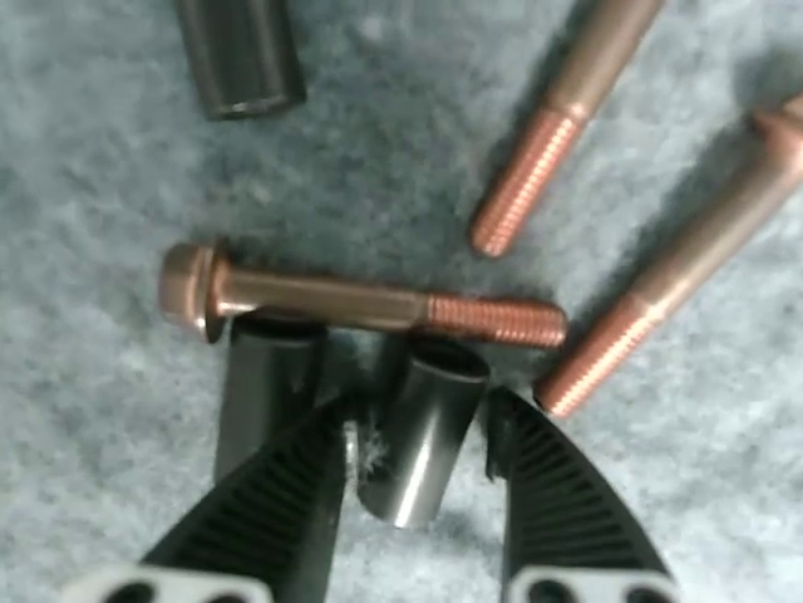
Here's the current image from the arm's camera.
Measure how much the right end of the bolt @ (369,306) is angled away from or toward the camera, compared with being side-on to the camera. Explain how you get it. Ends: right (566,327); left (158,283)
Axis, left to right (right, down, forward): x=0.99, y=0.11, z=0.09
Result: 2° away
